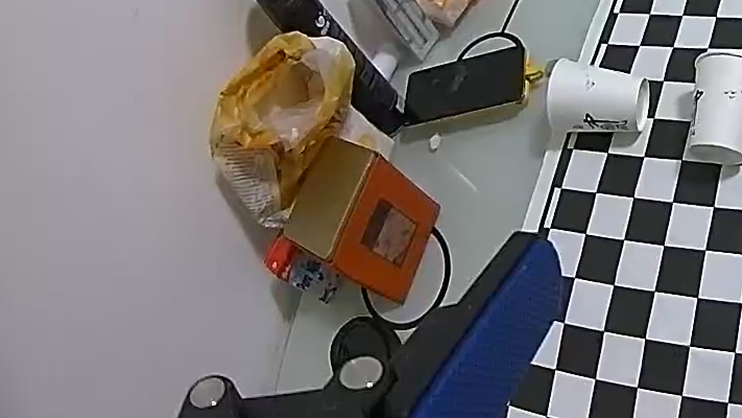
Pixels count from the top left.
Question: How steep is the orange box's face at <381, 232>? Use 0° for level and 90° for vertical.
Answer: 89 deg

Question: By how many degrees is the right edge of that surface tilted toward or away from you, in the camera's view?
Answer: 46 deg away from me

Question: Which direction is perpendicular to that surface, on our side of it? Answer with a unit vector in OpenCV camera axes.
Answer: (0.67, 0.26, -0.69)

